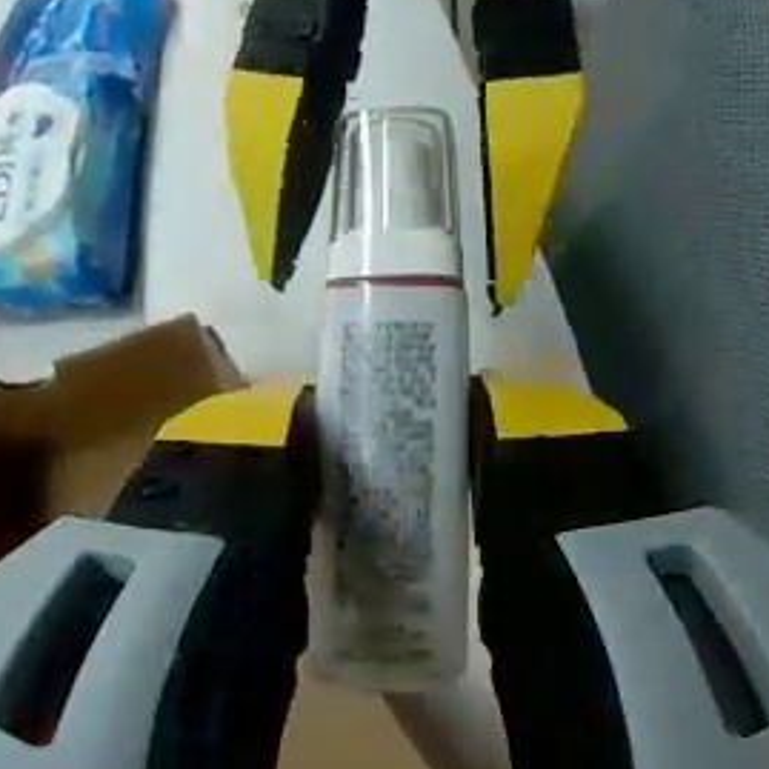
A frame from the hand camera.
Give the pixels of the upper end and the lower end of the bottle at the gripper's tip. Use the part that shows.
column 396, row 110 and column 395, row 690
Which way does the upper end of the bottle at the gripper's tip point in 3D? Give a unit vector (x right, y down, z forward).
[0.01, -0.98, 0.18]
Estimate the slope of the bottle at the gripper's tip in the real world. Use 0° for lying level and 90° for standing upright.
6°
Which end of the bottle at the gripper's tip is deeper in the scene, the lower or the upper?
upper
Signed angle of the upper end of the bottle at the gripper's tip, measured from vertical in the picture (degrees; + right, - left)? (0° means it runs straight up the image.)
0
